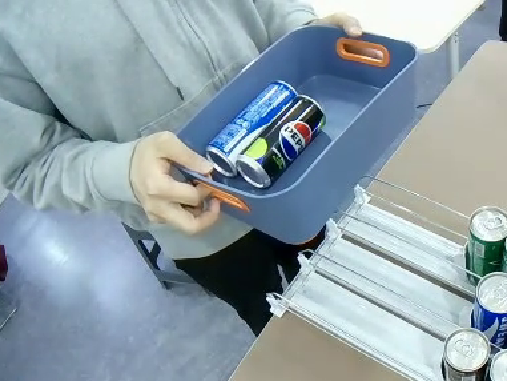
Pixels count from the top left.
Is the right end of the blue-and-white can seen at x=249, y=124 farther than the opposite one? yes
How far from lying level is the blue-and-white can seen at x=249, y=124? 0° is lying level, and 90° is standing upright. 0 degrees
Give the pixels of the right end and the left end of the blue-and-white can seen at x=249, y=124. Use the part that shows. x=290, y=85 and x=210, y=163
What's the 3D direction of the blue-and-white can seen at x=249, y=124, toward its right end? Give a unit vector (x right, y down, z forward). x=0.64, y=-0.70, z=0.31
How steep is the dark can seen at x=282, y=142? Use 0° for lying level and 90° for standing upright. 2 degrees
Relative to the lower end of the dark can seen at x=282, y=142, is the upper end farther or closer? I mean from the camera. farther
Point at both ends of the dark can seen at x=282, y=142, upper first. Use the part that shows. x=320, y=106 and x=246, y=180
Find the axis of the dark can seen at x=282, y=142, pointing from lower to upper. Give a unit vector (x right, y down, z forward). x=0.63, y=-0.69, z=0.36
